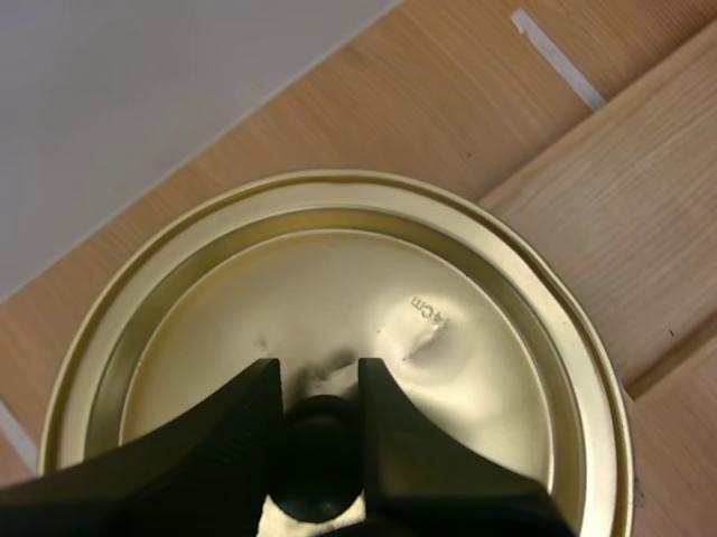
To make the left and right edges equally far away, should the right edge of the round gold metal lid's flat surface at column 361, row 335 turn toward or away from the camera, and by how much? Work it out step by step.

Normal (right, down, forward): [-0.09, -0.08, -0.99]
Result: Turn it 5° away from the camera

